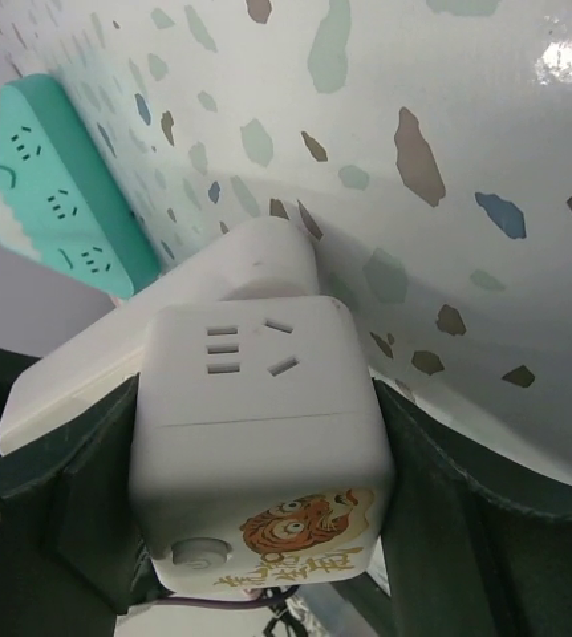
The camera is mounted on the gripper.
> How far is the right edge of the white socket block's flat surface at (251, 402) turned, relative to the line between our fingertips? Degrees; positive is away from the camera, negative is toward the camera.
-2
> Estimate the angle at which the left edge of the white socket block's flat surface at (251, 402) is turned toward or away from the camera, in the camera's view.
Away from the camera by 4°.
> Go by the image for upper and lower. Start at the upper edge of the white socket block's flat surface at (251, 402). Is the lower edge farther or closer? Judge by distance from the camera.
Closer.
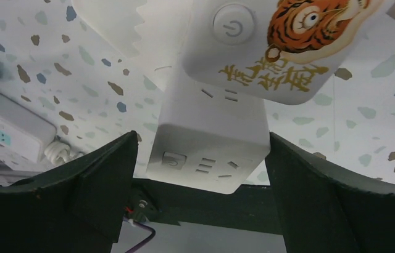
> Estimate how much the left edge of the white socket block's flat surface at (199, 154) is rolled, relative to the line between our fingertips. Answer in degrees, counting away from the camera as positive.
2
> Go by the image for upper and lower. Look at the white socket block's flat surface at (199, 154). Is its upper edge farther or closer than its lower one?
Closer.
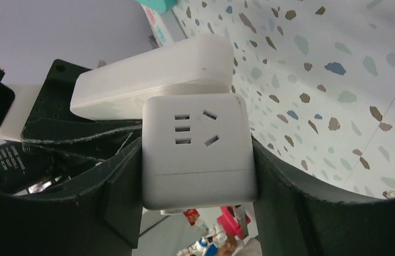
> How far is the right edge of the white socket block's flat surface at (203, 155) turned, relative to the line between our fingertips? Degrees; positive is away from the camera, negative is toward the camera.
1
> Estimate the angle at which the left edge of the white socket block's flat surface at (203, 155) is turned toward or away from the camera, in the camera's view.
Toward the camera by 1°.
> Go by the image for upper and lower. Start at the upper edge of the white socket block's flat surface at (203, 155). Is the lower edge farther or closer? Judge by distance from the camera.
Closer.
